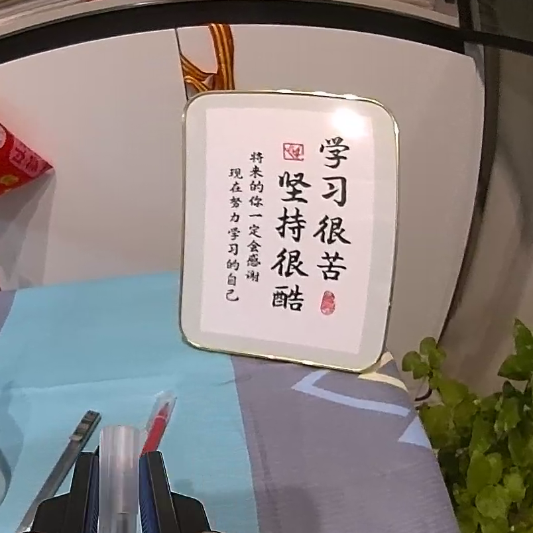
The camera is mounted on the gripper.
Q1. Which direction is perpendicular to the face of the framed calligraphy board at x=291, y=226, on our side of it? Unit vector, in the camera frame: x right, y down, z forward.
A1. (-0.10, 0.06, -0.99)

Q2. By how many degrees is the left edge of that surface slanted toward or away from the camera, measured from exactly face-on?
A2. 2 degrees away

